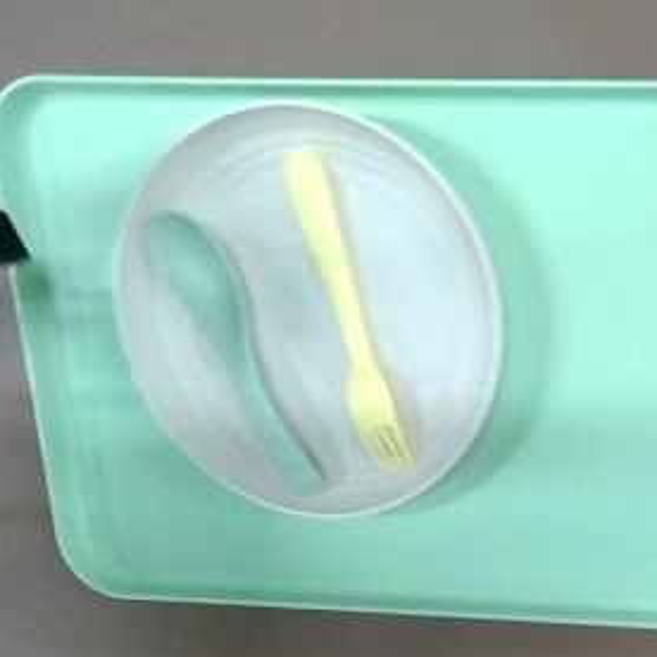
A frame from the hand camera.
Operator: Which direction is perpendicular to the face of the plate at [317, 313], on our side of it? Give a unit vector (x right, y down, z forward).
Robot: (-0.46, 0.02, -0.89)
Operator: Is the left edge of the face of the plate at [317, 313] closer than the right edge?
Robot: nope
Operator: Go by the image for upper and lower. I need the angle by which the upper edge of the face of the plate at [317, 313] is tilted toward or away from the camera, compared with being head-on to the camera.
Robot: 0°
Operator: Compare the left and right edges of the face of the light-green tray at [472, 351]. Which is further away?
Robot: the left edge
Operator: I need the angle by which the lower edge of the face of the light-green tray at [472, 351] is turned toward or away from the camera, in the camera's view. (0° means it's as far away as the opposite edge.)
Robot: 2° away from the camera
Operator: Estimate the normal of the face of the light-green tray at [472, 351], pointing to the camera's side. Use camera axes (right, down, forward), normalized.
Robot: (-0.49, 0.02, -0.87)
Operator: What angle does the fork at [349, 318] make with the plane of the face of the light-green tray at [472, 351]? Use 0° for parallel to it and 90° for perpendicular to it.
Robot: 1°
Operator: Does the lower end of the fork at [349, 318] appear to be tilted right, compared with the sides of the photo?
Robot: yep
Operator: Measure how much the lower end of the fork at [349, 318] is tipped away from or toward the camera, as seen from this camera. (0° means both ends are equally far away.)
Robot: 8° toward the camera
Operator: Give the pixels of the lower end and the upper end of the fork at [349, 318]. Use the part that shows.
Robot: [393, 471] and [299, 148]
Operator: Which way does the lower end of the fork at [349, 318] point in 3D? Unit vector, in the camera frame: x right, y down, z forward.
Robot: (0.23, 0.97, -0.12)
